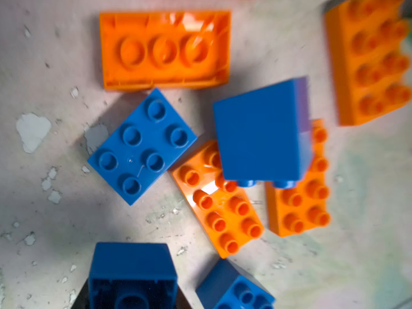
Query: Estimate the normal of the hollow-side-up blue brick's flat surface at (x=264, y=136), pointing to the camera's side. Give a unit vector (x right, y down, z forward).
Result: (-0.50, 0.19, -0.84)
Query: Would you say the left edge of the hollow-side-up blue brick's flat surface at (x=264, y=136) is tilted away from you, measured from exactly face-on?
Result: Yes
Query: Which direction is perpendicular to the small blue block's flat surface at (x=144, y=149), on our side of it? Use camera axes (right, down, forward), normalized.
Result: (0.42, 0.06, -0.90)
